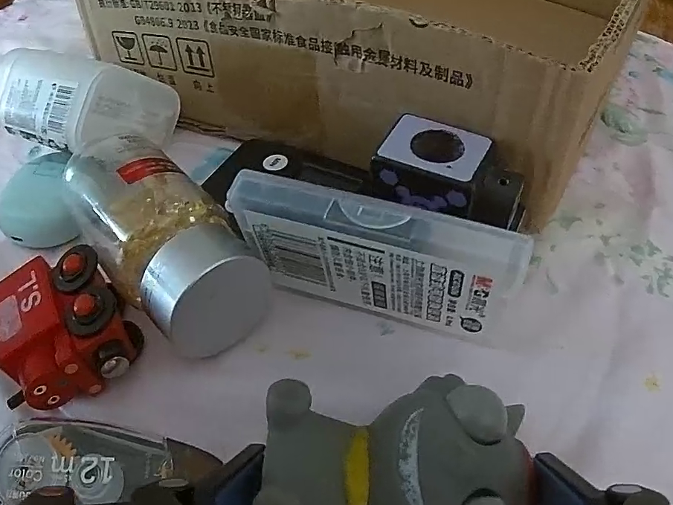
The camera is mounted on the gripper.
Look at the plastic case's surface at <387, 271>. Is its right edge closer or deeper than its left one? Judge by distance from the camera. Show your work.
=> Normal (right, down, forward): [-0.35, 0.80, -0.49]
Result: closer
